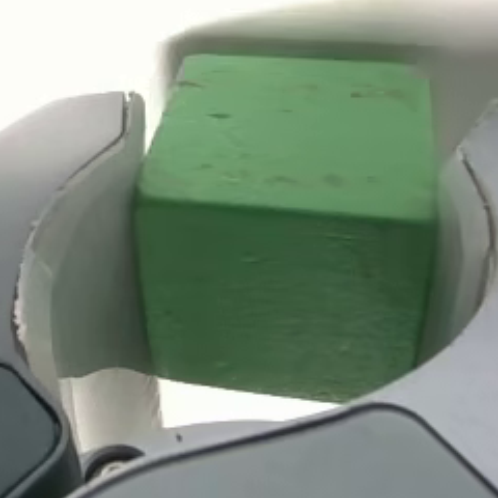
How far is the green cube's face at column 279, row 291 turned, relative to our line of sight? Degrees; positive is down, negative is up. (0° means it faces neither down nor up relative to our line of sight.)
41

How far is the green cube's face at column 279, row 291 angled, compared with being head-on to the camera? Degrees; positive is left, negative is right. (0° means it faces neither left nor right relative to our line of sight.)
7

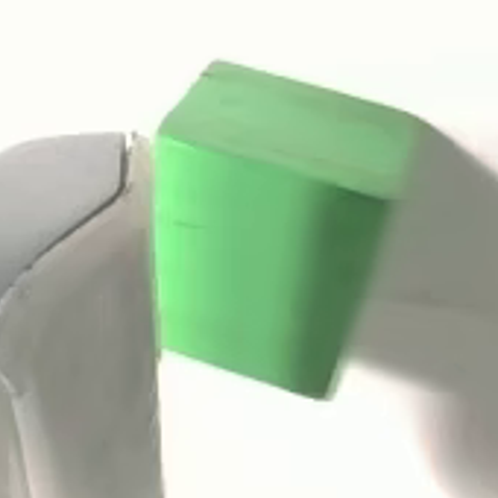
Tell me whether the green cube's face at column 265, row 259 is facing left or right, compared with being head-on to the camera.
Left

